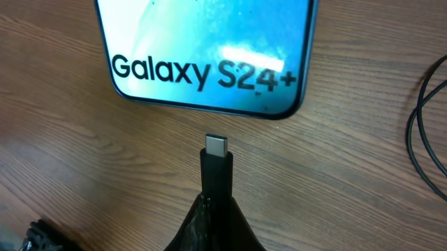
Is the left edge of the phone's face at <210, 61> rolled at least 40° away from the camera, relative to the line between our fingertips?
no

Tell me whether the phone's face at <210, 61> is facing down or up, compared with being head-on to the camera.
down

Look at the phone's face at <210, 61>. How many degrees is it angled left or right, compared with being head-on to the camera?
24° left

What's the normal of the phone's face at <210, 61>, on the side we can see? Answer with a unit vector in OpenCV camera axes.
[-0.35, 0.38, -0.85]

